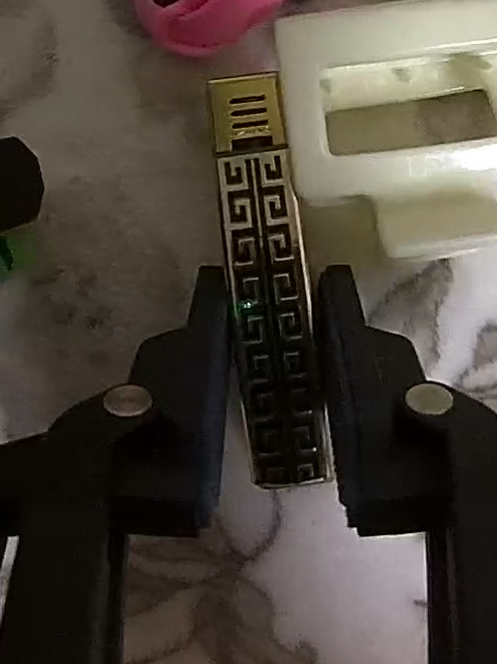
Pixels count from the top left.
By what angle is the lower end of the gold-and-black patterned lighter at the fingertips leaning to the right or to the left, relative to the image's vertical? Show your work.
Ends: lower [291, 488]; upper [244, 75]
Result: 7° to the right

